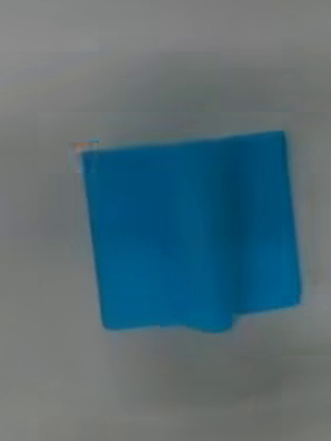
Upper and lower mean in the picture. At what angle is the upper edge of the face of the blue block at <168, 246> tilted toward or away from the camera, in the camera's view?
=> Toward by 4 degrees
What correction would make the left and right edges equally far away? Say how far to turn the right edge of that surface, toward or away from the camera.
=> Turn it toward the camera by 5 degrees
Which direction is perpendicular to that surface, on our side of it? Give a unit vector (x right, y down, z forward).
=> (0.09, 0.03, -1.00)
